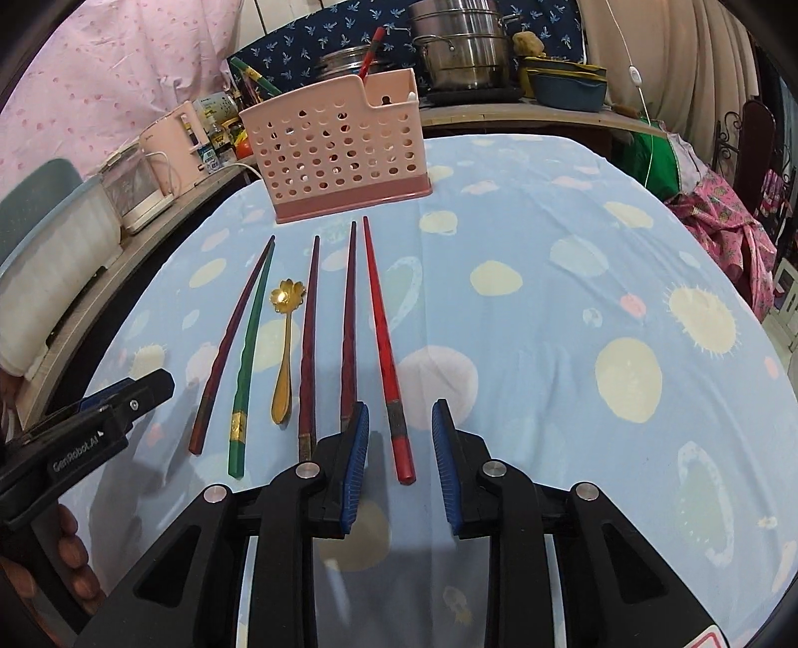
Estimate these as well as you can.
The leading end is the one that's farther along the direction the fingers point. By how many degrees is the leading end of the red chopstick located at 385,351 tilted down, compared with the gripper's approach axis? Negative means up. -32
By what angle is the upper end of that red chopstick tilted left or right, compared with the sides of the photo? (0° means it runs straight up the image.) Left by 9 deg.
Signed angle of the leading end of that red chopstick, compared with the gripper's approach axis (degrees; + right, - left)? -10
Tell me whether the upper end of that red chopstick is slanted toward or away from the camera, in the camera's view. Away.
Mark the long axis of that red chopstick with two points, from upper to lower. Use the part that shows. 365,216 and 407,484
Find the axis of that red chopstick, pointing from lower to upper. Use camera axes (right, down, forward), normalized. (-0.15, -0.70, 0.70)
